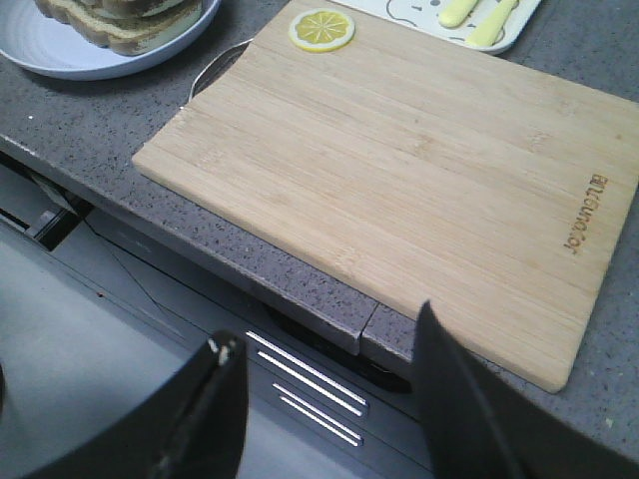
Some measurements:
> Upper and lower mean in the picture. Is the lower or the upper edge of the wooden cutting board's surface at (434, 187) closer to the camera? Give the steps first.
Normal (right, down, forward): x=-0.05, y=-0.50, z=-0.86
Result: the lower edge
